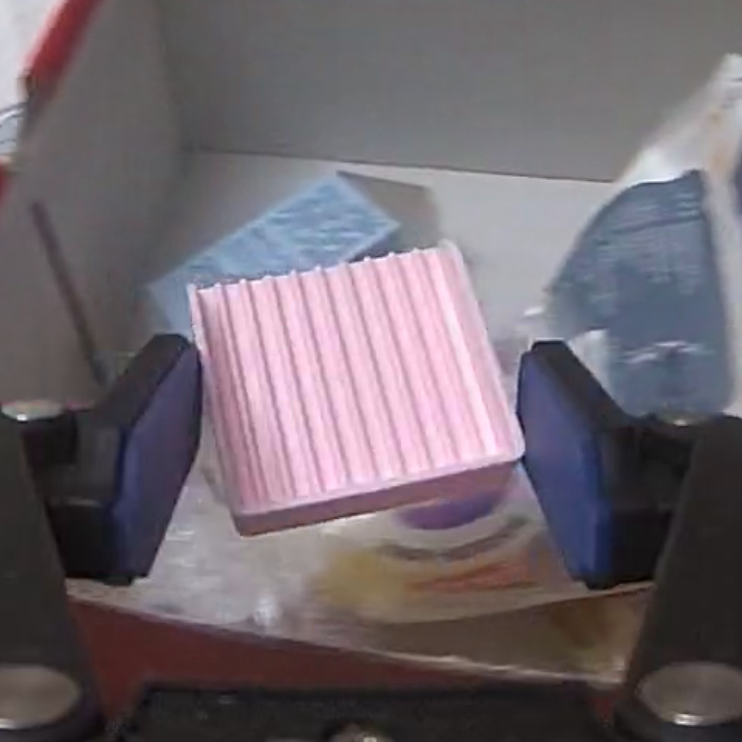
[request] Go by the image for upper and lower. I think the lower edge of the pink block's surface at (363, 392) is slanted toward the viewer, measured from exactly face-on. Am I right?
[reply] yes
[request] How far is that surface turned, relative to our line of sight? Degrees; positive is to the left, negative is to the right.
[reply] 2
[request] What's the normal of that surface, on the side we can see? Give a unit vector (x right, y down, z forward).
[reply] [-0.02, -0.45, -0.89]
